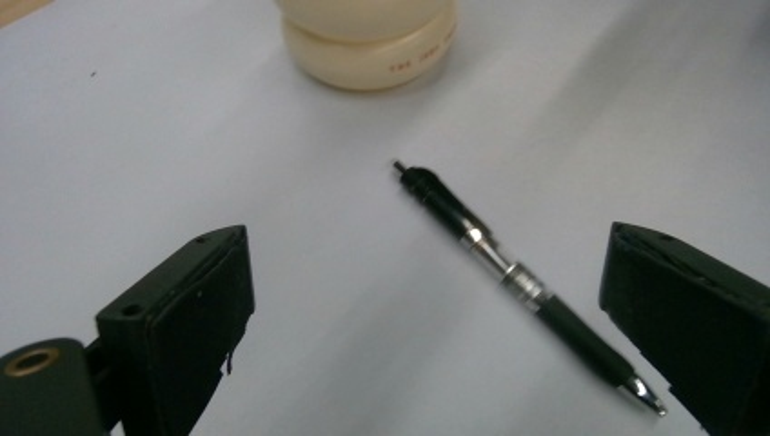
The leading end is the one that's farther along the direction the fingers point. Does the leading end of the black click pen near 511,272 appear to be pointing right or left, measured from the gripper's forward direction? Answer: left
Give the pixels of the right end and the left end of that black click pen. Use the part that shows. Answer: 659,418 and 397,160
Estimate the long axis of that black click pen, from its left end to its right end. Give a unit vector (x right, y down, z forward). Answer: (0.62, 0.68, -0.40)
